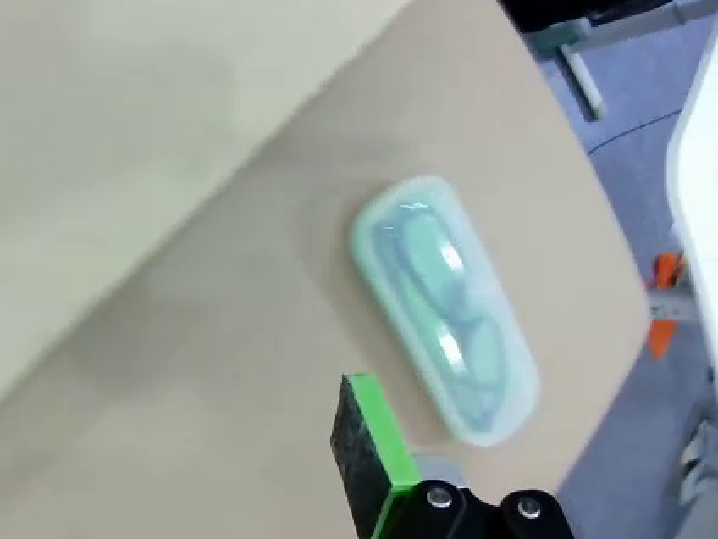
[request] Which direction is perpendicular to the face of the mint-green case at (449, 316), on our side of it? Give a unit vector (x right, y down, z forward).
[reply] x=0.59, y=0.05, z=-0.80
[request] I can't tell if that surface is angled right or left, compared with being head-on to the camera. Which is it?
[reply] Right.
